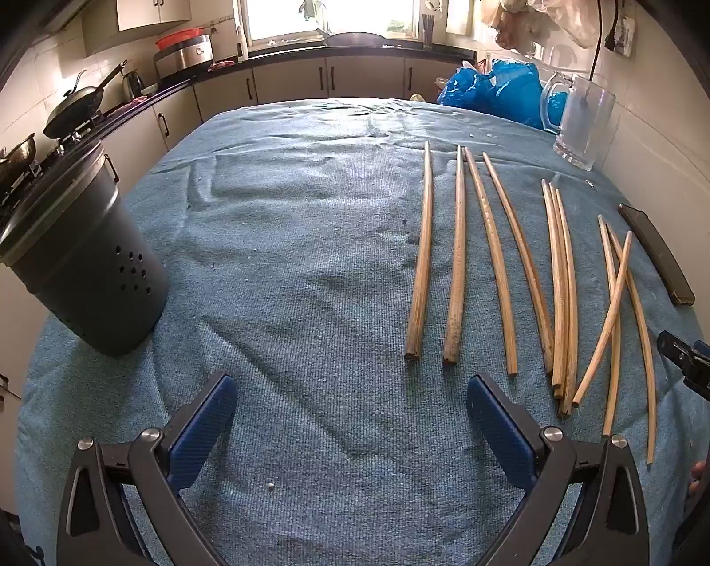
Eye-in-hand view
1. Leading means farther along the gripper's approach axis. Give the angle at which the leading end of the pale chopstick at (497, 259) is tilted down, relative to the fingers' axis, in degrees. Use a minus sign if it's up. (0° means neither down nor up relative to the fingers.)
-40
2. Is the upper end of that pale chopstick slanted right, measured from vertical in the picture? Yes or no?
no
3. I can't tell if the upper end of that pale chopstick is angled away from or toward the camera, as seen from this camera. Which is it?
away
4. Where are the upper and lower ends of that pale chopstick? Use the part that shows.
(465, 147) and (511, 375)
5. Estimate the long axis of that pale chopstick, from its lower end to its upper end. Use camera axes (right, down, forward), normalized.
(0.19, -0.78, 0.60)
